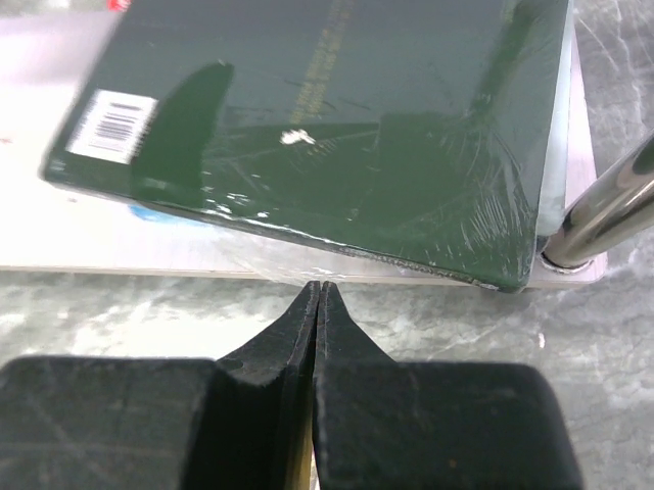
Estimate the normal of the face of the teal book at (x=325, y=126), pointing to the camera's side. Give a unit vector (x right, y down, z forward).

x=-0.14, y=-0.31, z=-0.94

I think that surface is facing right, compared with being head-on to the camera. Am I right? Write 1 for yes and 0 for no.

0

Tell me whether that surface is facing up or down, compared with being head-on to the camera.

Up

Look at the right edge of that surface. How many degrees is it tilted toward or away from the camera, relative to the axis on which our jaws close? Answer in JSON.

{"direction": "toward", "degrees": 6}

